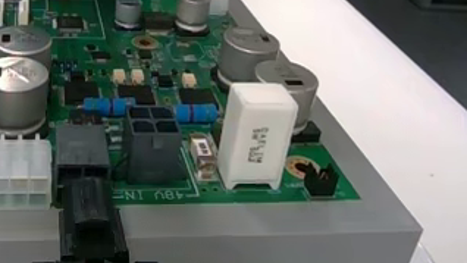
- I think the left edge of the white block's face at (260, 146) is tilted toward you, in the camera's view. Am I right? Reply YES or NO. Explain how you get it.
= Normal (right, down, forward): x=0.25, y=0.53, z=-0.81
Result: YES
